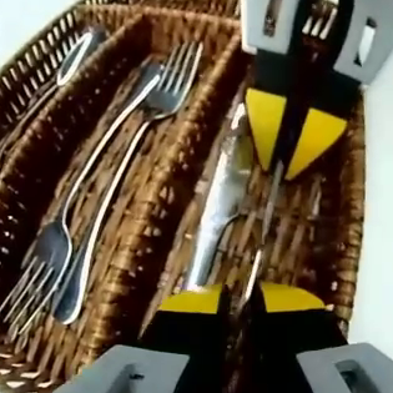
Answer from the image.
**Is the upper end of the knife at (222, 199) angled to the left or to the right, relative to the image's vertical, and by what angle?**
Right by 18 deg.

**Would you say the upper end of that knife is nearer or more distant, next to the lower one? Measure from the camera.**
More distant.

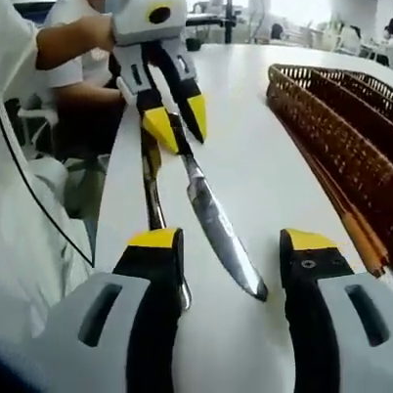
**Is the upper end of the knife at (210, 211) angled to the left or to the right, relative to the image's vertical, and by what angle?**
Left by 25 deg.

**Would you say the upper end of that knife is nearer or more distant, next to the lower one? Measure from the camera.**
More distant.

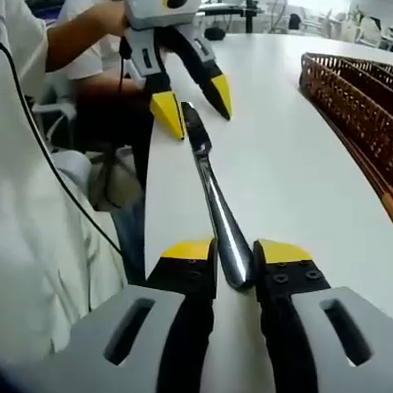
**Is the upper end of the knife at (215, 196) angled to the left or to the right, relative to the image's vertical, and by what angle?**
Left by 18 deg.

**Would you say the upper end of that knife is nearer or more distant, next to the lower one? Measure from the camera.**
More distant.

